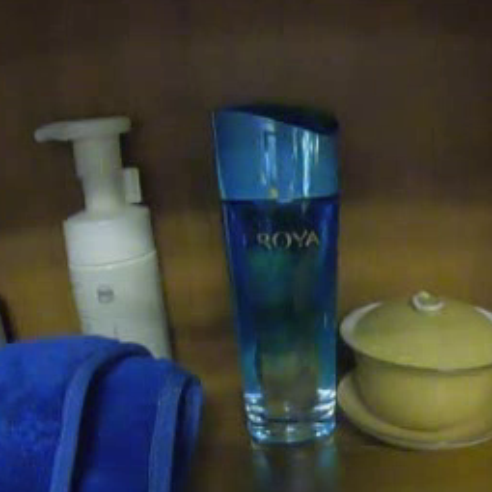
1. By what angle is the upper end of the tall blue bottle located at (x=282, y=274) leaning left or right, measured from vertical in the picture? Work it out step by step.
Ends: upper (x=270, y=104); lower (x=295, y=444)
Result: 4 deg left.
